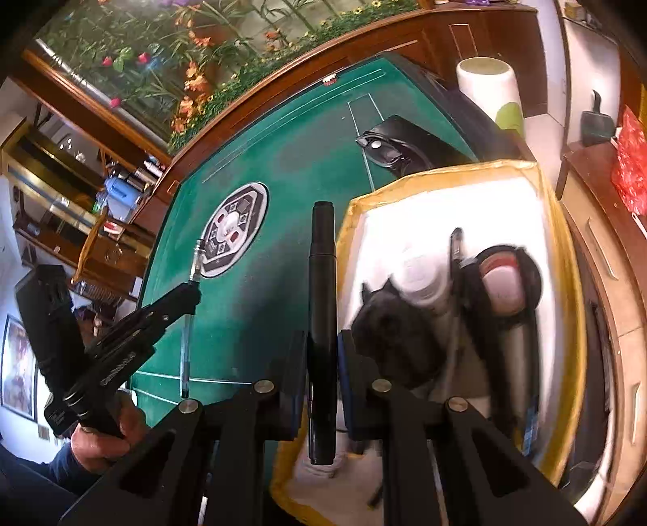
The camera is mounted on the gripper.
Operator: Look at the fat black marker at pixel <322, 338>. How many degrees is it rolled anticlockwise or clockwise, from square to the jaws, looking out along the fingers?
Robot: 0°
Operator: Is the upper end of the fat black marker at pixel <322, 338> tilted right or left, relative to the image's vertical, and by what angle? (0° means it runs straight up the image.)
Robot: 0°
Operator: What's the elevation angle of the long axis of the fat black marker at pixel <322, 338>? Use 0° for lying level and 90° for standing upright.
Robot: 7°
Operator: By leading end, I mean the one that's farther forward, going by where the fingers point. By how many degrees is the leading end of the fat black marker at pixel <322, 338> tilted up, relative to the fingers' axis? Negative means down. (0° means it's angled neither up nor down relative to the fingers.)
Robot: 56
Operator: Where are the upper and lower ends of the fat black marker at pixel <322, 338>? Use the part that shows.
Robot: <323, 201> and <321, 472>
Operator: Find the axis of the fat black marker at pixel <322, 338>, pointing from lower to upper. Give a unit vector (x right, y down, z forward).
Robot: x=0.00, y=-0.93, z=0.36
